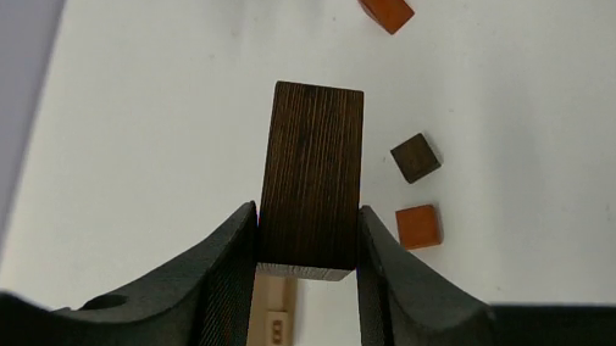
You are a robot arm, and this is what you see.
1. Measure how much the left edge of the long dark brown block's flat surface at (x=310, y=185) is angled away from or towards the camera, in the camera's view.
3 deg towards the camera
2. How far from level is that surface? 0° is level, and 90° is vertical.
29 deg
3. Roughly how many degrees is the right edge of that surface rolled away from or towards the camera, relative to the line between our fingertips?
4 deg away from the camera
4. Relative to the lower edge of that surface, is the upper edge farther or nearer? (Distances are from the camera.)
farther
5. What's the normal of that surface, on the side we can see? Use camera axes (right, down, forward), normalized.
(0.04, -0.33, -0.94)
